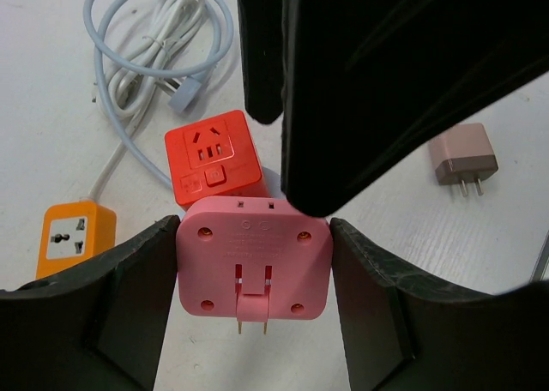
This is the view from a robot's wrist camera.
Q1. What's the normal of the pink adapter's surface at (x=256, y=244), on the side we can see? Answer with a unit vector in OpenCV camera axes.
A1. [0.01, 0.38, -0.93]

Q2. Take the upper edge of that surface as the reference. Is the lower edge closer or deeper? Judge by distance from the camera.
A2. deeper

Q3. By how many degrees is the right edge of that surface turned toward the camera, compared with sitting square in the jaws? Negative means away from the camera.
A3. 0

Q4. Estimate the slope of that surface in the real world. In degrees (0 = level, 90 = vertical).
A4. 41°

